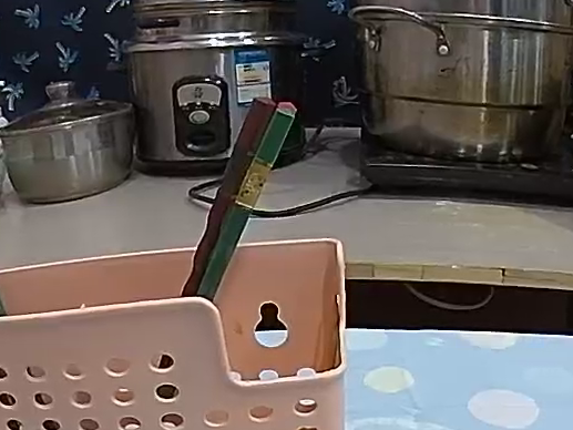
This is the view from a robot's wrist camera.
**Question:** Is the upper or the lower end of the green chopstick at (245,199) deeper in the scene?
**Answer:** the lower end

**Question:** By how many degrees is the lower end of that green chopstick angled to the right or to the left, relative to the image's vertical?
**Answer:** to the left by 24°

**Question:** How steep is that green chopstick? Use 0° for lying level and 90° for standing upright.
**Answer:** 63°

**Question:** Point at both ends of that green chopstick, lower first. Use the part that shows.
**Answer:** (203,297) and (289,103)

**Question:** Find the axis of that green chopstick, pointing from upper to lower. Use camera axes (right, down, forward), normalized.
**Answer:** x=-0.40, y=0.86, z=0.32

